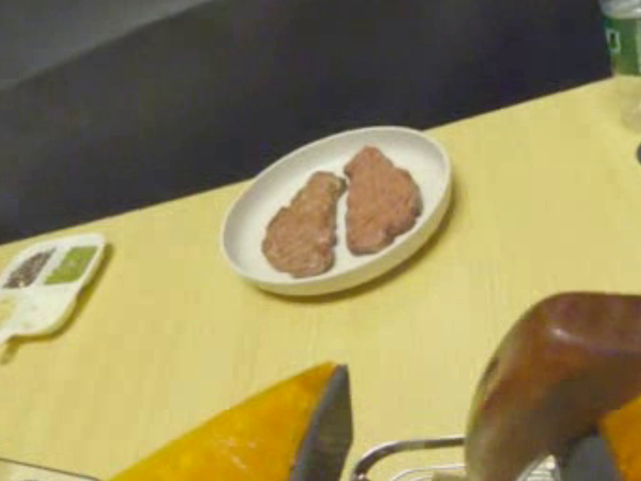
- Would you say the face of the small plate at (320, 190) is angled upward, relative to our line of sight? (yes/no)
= Yes.
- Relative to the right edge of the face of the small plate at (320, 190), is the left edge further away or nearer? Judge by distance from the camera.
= Further away.
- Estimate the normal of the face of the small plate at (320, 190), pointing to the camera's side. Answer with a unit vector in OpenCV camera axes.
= [-0.43, -0.66, -0.62]
